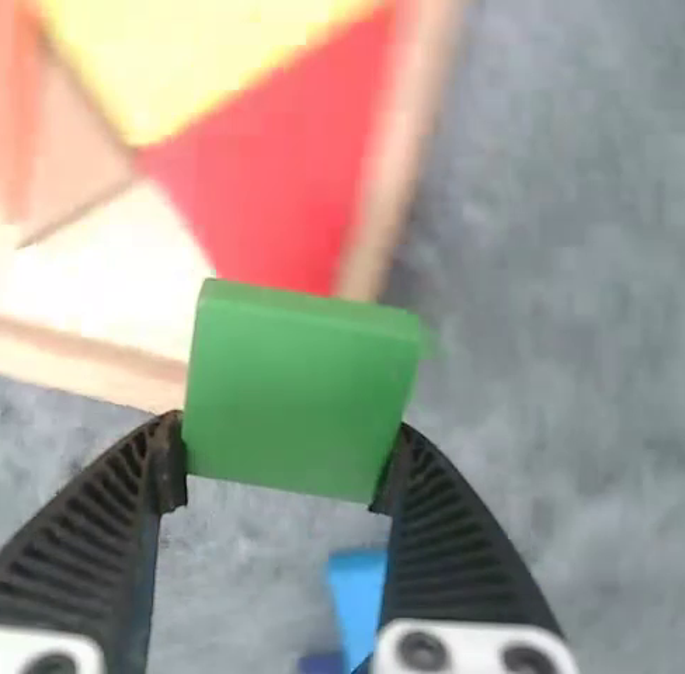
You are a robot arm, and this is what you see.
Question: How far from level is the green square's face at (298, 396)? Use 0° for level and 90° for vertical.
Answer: 8°

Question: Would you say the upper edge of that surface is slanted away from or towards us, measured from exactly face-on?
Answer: towards

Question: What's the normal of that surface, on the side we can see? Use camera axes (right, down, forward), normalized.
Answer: (0.05, 0.42, -0.91)

